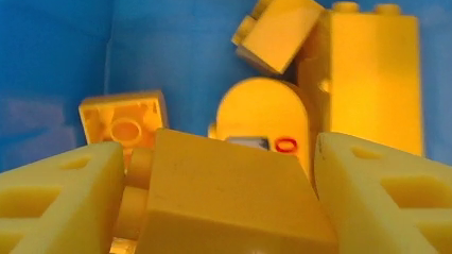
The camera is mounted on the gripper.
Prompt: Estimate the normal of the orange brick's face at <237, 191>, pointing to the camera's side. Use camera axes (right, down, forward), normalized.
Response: [0.23, -0.87, -0.44]

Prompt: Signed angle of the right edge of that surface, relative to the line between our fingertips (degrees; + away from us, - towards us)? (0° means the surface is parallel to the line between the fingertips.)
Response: 14

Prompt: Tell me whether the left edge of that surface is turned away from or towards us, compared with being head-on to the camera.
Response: Towards

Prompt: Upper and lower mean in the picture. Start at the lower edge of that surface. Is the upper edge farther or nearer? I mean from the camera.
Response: Farther

